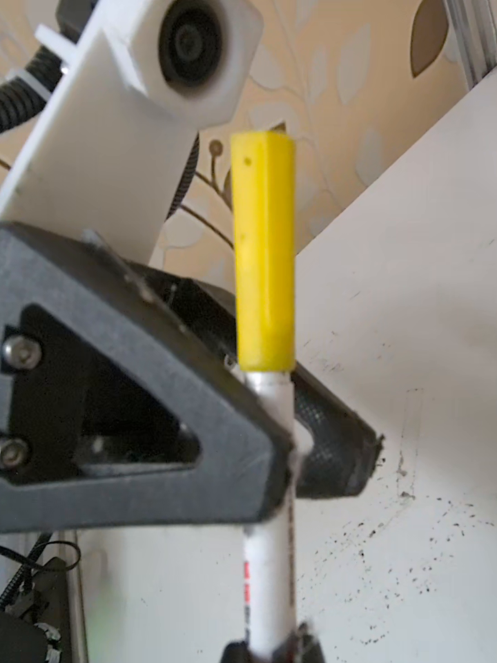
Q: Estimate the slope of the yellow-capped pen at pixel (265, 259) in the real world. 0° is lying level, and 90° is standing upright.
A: 45 deg
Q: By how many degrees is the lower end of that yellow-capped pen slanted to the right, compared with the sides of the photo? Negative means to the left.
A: 2
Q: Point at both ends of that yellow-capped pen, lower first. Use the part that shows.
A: (269, 371) and (260, 131)
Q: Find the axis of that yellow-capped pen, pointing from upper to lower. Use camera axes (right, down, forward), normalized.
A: [0.05, 1.00, 0.00]
